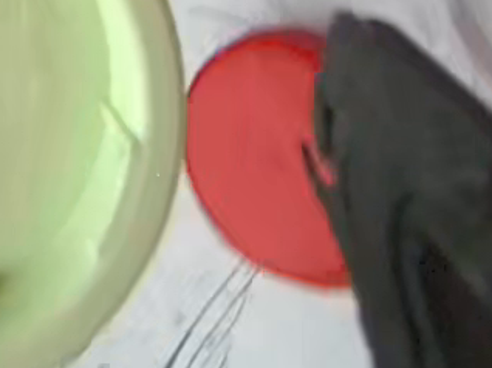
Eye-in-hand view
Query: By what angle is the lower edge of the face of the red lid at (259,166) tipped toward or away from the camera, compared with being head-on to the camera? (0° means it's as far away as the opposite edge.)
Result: 5° away from the camera
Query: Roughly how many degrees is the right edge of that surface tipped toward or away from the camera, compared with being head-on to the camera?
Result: 15° toward the camera
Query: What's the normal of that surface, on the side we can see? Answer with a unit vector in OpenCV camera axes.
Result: [-0.27, 0.09, -0.96]
